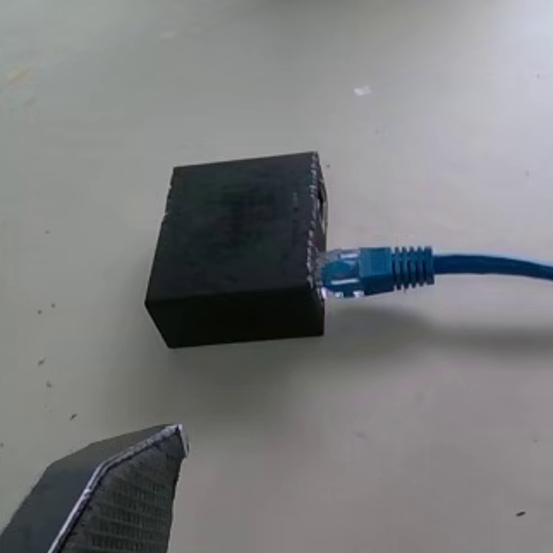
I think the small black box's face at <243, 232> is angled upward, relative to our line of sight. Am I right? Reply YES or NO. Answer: YES
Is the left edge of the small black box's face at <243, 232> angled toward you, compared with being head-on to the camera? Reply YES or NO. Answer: NO
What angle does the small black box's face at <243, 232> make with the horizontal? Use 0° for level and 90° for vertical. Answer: 2°
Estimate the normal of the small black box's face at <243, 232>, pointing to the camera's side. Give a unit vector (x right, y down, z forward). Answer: x=-0.23, y=-0.67, z=-0.70
